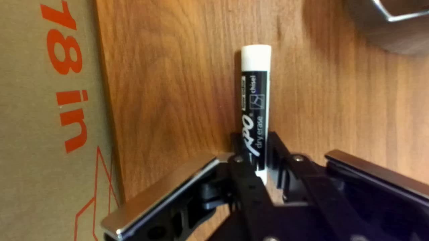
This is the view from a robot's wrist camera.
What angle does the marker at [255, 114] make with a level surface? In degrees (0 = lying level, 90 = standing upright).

4°.

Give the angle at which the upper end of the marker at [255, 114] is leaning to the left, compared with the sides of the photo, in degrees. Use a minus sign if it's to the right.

1

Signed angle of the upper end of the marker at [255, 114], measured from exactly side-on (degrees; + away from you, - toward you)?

-13

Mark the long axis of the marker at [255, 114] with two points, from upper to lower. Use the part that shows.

[254, 44] and [256, 183]

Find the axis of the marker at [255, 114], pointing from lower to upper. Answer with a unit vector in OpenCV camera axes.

(-0.05, -0.97, -0.23)

